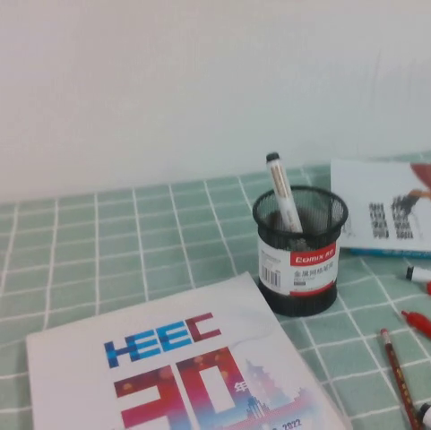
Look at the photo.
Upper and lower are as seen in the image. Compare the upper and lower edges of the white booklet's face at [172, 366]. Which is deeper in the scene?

The upper edge

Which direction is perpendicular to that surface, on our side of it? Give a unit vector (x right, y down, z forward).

x=-0.06, y=-0.85, z=-0.52

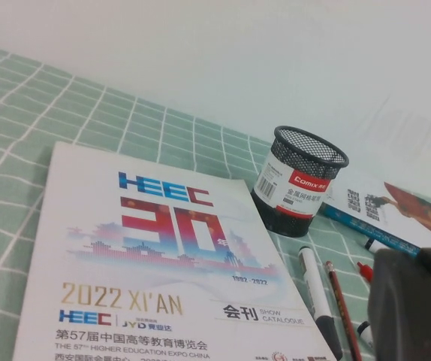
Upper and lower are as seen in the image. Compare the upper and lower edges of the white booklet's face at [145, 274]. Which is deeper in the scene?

The upper edge

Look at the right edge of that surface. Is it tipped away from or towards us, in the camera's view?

Away

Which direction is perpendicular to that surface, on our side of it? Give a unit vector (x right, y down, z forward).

x=0.34, y=-0.85, z=-0.40

